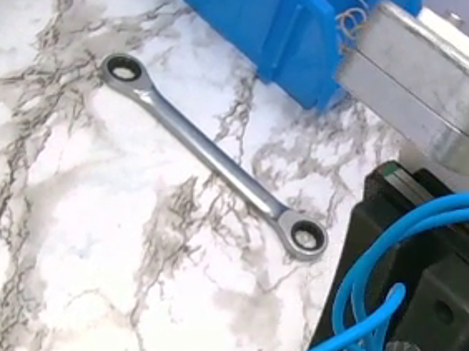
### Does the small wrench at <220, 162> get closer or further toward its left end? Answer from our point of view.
Further.

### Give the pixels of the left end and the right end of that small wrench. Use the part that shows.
<105, 58> and <321, 253>

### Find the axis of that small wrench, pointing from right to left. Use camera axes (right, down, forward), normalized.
(-0.71, -0.66, 0.25)

